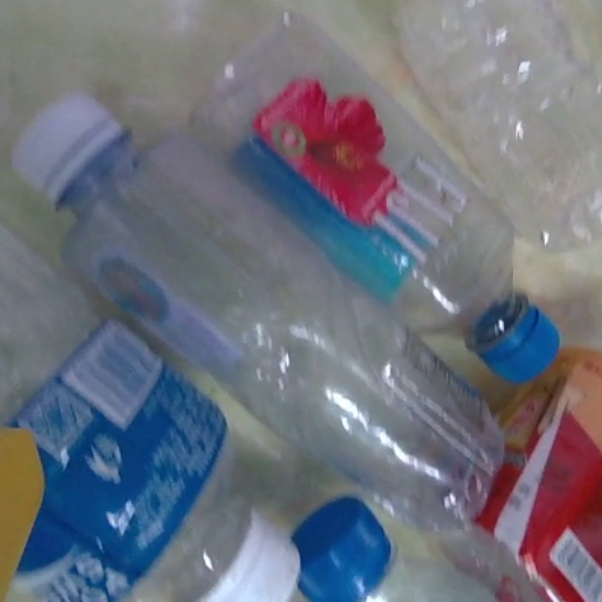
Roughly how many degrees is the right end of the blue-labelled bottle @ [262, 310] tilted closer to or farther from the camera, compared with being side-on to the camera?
10° farther

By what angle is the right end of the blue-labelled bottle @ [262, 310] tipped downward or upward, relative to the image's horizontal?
39° down

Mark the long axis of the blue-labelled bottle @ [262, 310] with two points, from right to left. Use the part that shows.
[490, 495] and [32, 122]

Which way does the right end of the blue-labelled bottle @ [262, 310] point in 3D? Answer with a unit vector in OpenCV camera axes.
[0.76, 0.63, 0.18]

